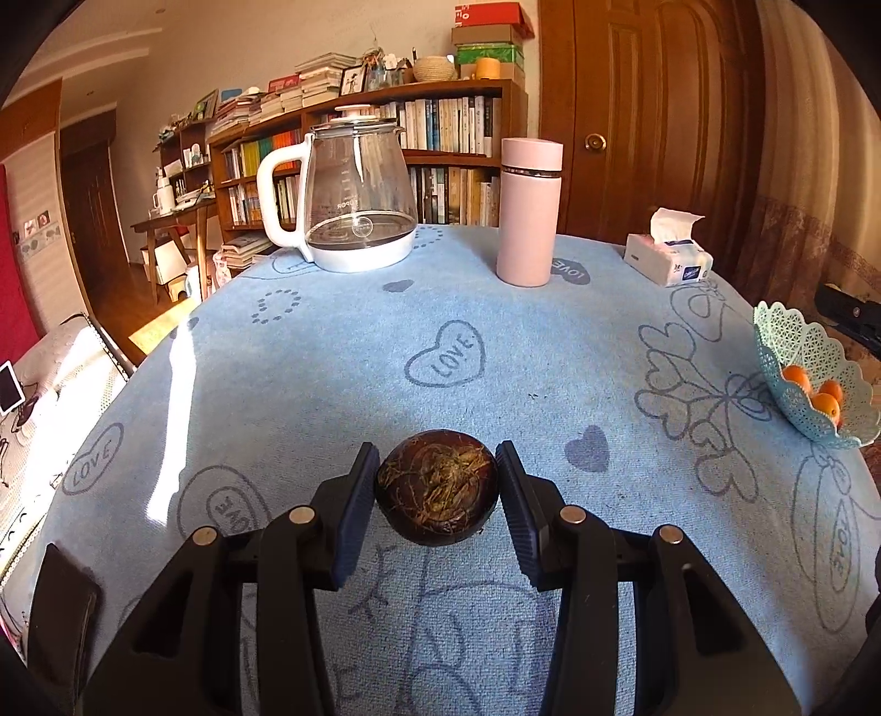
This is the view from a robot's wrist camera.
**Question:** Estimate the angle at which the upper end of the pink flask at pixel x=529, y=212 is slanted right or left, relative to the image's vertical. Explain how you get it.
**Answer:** Ends: upper x=533, y=138; lower x=522, y=286
Result: 4 degrees right

